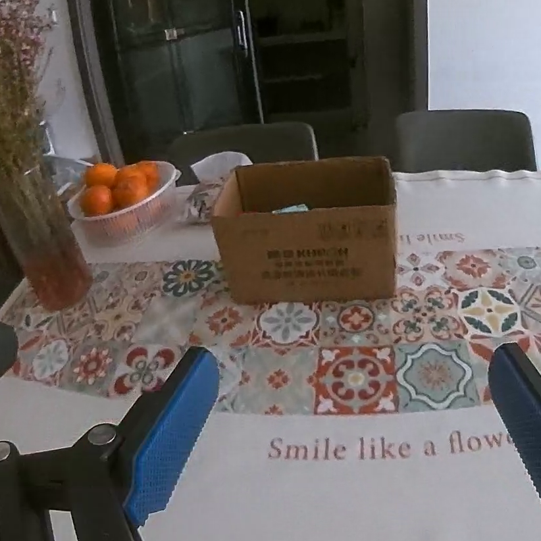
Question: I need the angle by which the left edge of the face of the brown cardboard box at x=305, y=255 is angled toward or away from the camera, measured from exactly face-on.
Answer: 6 degrees away from the camera

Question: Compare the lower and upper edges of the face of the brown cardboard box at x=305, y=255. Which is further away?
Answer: the lower edge

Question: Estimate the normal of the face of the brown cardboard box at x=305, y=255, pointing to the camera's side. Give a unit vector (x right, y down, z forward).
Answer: x=-0.15, y=0.65, z=-0.74

